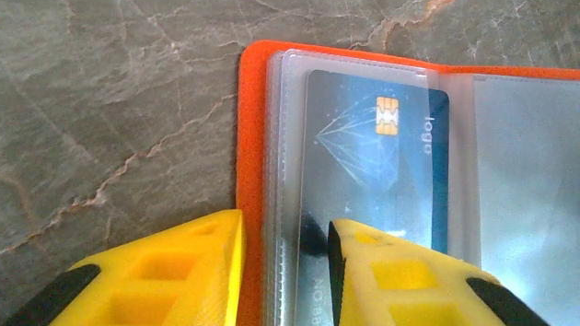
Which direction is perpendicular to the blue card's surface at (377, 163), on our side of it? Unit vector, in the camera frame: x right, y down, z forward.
(0.43, 0.05, -0.90)

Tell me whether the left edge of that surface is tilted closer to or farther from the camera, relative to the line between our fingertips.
closer

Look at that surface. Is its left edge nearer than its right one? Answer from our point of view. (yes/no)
yes

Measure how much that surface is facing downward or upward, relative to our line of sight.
down by 3°

